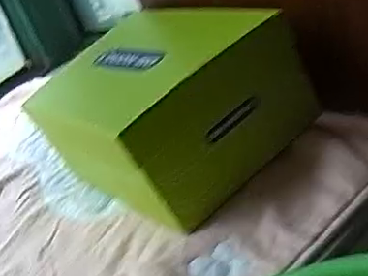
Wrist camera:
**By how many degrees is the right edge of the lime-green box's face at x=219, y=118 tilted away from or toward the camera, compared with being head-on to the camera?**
away by 35 deg

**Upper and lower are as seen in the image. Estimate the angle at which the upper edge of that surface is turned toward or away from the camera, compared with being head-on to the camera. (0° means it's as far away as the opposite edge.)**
toward by 10 deg

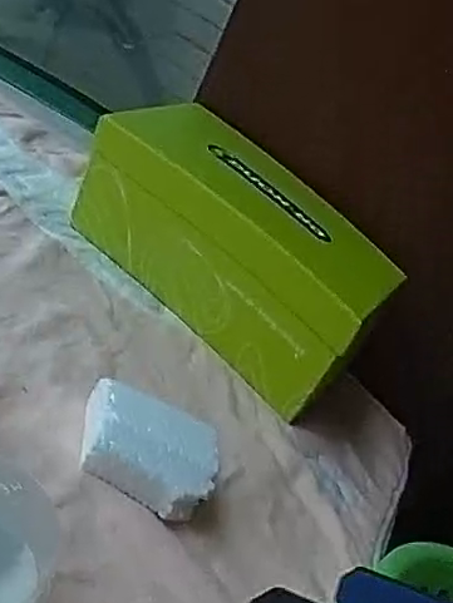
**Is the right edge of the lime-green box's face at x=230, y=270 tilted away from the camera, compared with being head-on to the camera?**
no

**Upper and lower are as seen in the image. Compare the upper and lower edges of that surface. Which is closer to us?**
upper

